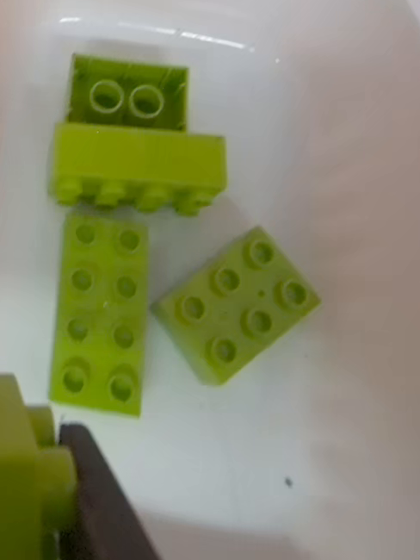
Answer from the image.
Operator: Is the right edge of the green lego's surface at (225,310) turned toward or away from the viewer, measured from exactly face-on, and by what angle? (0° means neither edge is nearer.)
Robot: Away from the viewer by 19°
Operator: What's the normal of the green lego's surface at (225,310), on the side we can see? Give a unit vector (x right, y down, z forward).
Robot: x=0.30, y=-0.09, z=-0.95
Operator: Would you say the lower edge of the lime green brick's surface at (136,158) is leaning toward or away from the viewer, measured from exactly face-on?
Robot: Toward the viewer
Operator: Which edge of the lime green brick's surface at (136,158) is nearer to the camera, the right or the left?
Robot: The left edge
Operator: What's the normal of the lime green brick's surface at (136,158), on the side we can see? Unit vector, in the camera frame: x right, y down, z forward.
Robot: x=0.32, y=-0.10, z=-0.94
